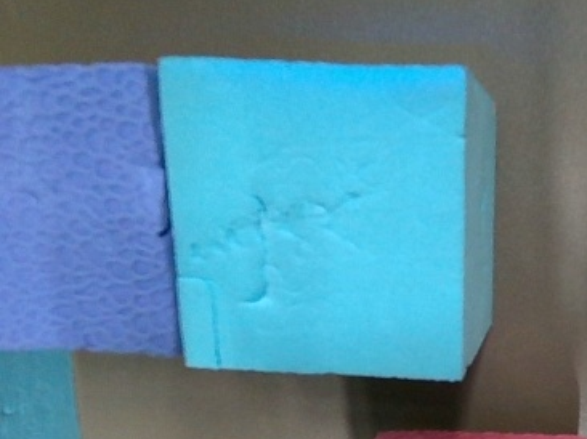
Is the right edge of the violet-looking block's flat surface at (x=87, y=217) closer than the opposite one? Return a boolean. true
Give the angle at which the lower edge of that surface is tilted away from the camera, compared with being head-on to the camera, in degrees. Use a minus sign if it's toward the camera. 6
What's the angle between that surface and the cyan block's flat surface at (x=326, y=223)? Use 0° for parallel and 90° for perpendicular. 1 deg
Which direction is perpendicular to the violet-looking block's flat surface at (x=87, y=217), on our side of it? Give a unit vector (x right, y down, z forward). (-0.37, 0.07, -0.93)
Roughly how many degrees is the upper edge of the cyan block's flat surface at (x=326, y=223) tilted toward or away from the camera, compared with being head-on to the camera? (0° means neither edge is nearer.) toward by 4 deg
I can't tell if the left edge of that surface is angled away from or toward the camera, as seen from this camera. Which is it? away
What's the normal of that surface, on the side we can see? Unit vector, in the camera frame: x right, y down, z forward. (-0.38, 0.06, -0.92)
